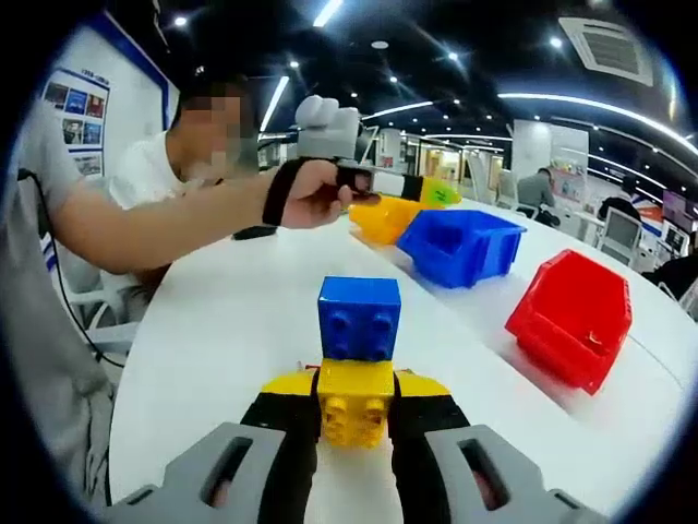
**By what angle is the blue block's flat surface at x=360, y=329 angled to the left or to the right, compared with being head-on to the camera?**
2° left

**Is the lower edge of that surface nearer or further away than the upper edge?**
further away

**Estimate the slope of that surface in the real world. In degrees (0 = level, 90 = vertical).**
87°

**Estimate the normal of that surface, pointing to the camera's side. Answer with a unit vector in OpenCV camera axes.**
(-0.06, 0.38, -0.92)

